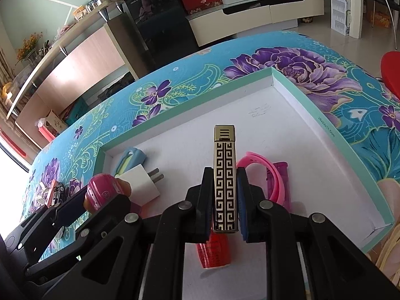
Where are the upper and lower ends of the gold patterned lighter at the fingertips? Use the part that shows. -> x=223, y=125 and x=226, y=232
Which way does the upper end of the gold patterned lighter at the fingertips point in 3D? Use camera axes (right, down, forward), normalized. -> [0.04, -0.90, 0.44]
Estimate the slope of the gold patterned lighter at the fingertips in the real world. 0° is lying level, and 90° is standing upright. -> 6 degrees
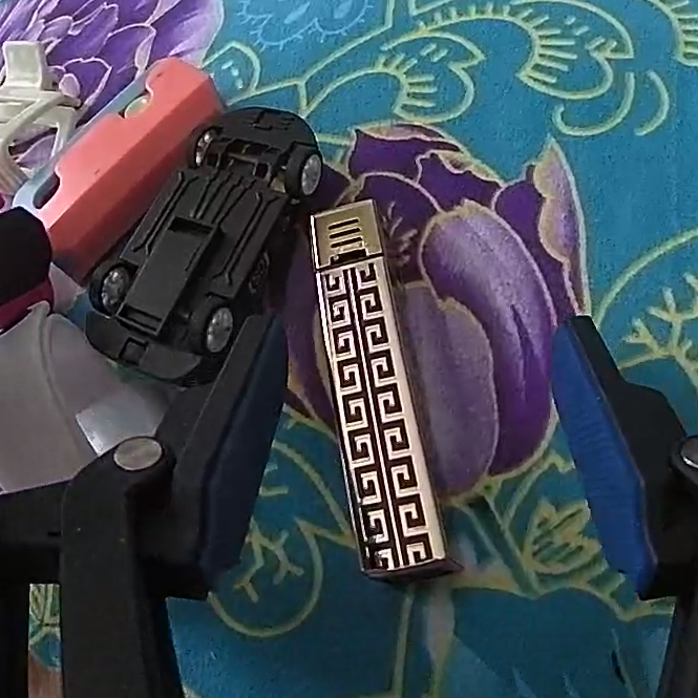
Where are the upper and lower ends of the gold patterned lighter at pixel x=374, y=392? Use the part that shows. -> x=341, y=203 and x=411, y=578
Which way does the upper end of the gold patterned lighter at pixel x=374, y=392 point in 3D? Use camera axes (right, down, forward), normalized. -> [-0.14, -0.89, 0.44]
